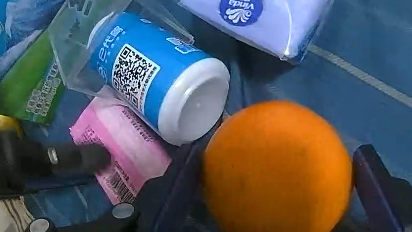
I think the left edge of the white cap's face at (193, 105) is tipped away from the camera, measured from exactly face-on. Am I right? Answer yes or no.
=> no
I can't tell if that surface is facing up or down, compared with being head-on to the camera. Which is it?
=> down
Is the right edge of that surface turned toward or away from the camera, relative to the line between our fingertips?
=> away from the camera
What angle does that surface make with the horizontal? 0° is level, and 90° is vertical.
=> 81°
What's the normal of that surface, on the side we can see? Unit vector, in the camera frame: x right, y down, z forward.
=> [0.63, 0.47, -0.62]
